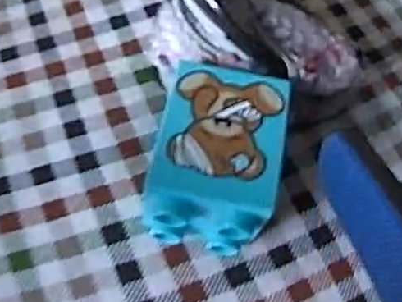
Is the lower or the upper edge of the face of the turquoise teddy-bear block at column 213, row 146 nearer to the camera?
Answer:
Lower.
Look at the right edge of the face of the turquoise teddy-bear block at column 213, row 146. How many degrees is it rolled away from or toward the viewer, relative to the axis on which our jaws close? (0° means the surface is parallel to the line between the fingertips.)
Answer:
3° toward.
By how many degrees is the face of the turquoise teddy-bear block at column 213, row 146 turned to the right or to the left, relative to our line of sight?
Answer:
7° right.
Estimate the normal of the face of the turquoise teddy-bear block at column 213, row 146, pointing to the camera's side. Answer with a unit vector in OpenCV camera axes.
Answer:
(0.09, -0.44, -0.90)
